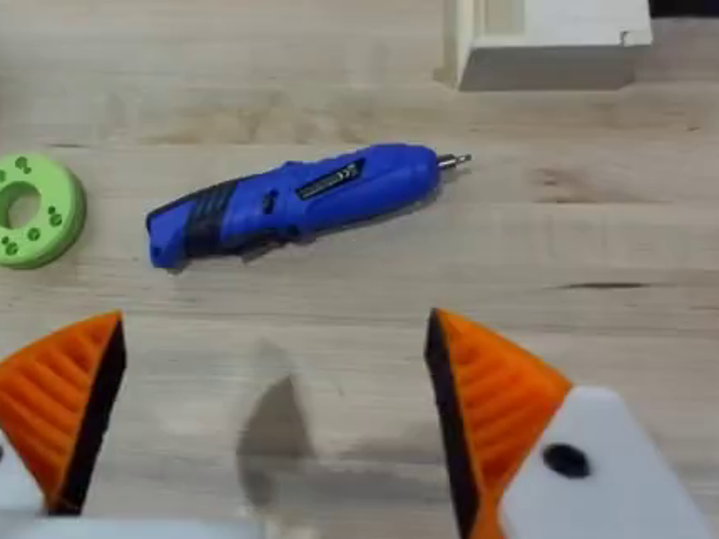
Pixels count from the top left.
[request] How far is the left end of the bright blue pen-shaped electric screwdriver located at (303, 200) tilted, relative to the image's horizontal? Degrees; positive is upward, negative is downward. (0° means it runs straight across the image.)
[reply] -15
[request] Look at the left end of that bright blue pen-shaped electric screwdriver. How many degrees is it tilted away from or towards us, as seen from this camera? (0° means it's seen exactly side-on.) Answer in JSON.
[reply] {"direction": "none", "degrees": 0}
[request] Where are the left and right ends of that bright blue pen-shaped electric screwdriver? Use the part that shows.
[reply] (146, 242) and (470, 157)
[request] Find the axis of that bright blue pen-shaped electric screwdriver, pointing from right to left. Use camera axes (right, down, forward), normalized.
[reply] (-0.97, 0.24, -0.06)
